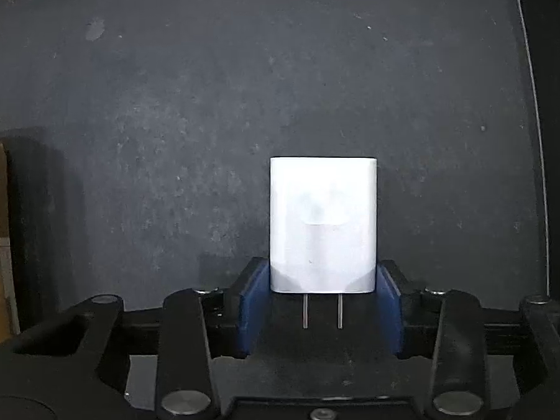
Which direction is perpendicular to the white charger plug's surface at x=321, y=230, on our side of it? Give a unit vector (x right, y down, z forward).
[-0.08, 0.03, -1.00]
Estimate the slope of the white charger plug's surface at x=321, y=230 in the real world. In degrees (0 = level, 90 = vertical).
3°
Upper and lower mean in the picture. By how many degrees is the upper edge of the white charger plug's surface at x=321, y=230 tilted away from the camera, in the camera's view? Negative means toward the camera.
-4
